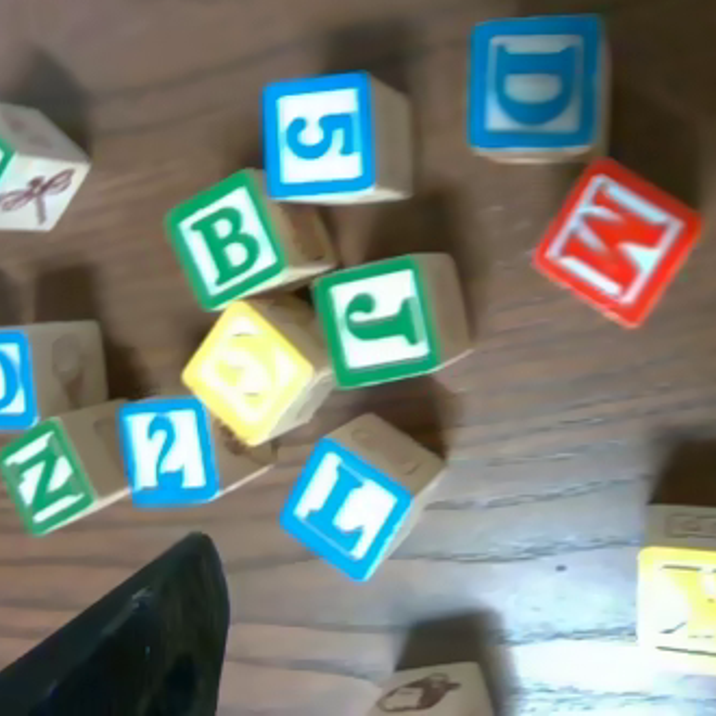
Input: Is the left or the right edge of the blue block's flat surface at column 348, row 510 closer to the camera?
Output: Right
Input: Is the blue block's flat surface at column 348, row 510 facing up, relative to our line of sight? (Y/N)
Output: N
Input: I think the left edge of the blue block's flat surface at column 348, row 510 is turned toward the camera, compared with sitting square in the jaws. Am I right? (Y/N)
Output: N
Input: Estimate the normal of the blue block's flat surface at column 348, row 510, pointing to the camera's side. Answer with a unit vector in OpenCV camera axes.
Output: (-0.40, 0.13, -0.91)
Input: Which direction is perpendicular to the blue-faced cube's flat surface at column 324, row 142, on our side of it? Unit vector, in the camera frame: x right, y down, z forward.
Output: (-0.40, 0.13, -0.91)
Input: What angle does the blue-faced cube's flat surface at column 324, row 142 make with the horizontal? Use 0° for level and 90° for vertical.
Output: 1 degree
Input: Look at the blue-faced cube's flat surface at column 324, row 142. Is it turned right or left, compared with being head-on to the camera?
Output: Left
